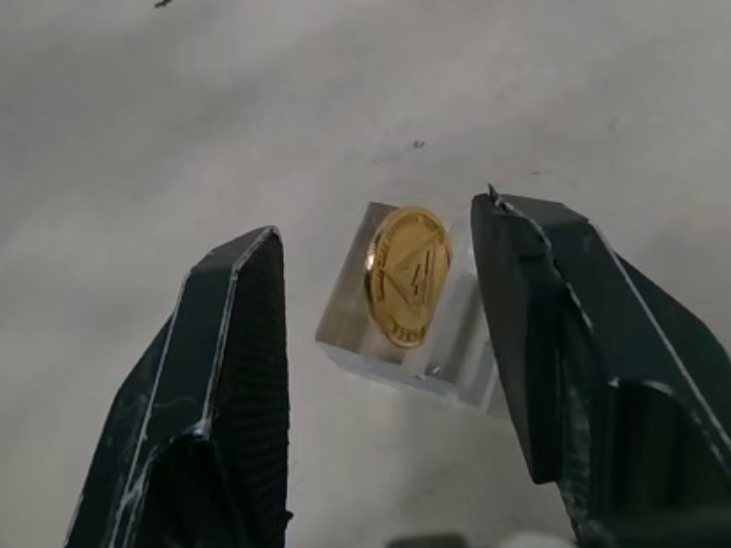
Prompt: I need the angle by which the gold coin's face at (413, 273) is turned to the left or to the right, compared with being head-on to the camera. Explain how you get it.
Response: Normal (right, down, forward): x=0.38, y=-0.05, z=-0.92
Result: Right by 26°.

